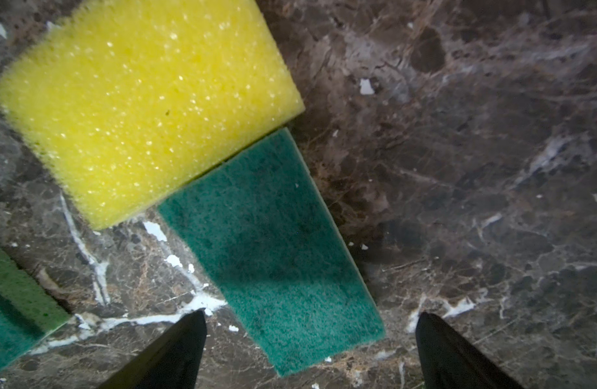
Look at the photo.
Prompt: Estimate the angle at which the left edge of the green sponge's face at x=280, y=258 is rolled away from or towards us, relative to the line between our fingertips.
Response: Away by 1°

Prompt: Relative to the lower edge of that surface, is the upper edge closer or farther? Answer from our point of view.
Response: Closer

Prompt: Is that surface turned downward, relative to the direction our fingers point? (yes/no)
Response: No

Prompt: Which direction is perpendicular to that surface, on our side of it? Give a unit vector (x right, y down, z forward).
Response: (-0.06, 0.26, -0.96)

